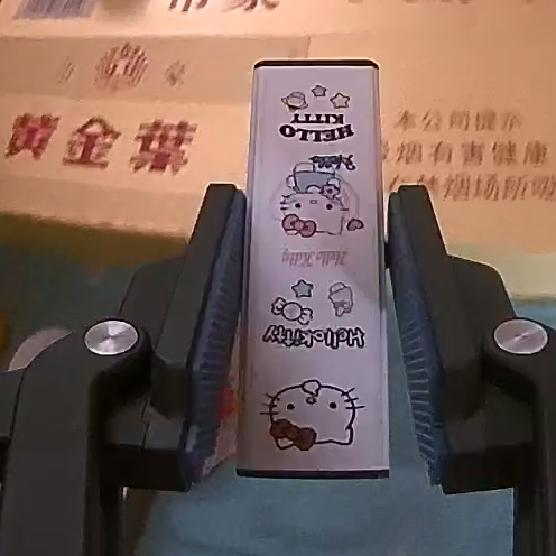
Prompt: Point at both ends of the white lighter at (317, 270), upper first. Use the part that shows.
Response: (317, 60) and (317, 476)

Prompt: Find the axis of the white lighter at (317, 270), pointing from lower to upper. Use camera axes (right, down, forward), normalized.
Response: x=0.02, y=-0.98, z=0.21

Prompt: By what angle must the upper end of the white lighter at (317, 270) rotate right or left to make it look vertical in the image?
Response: 0 degrees

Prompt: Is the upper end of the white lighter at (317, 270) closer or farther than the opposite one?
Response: farther

